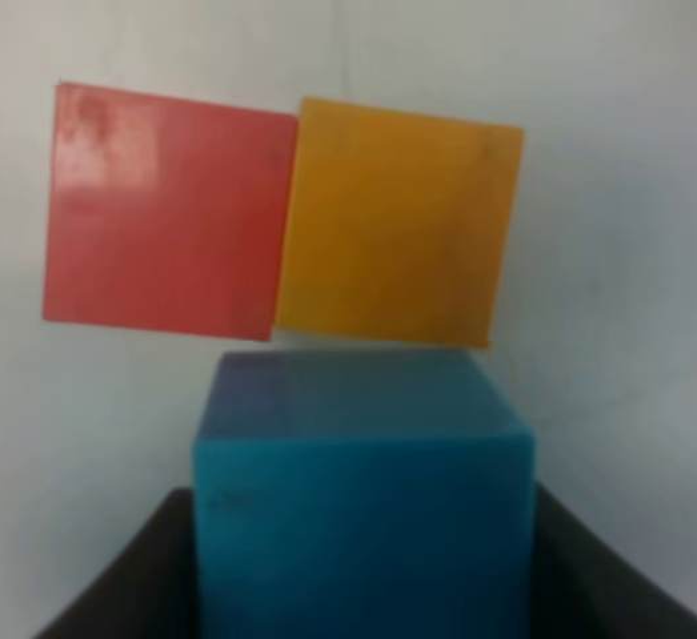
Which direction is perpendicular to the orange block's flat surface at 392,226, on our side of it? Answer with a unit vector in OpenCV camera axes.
(0.13, 0.16, -0.98)
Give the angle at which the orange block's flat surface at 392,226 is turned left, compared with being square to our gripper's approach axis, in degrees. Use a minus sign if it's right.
-4
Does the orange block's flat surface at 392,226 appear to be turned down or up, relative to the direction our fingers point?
Up
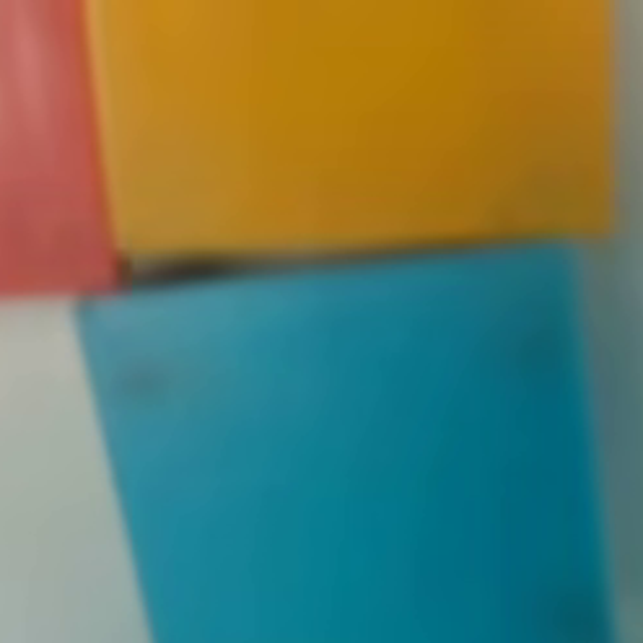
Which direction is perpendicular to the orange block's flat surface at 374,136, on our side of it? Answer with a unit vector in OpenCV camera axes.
(0.04, 0.11, -0.99)
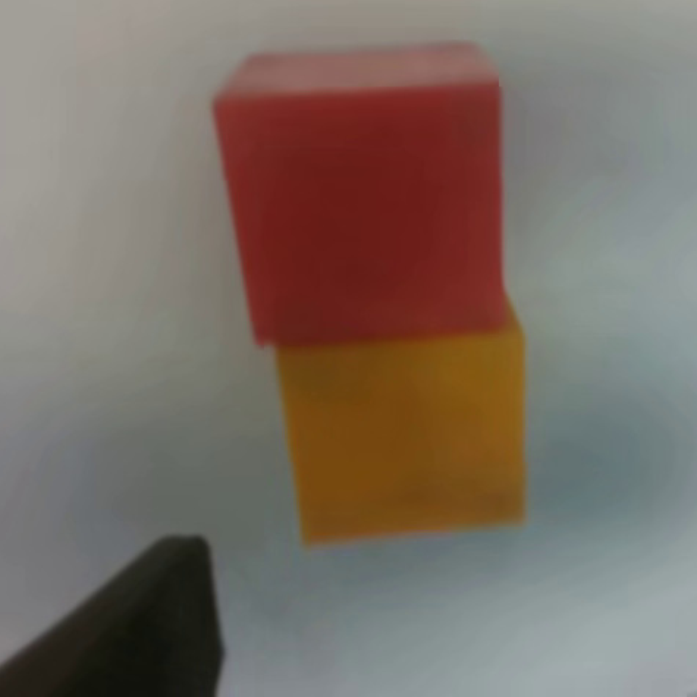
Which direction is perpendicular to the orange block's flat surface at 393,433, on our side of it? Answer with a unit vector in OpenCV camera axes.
(0.00, 0.43, -0.90)
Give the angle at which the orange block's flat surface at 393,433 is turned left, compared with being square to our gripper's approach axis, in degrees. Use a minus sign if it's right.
-5
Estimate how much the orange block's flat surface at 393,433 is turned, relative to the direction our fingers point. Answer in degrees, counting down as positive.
3
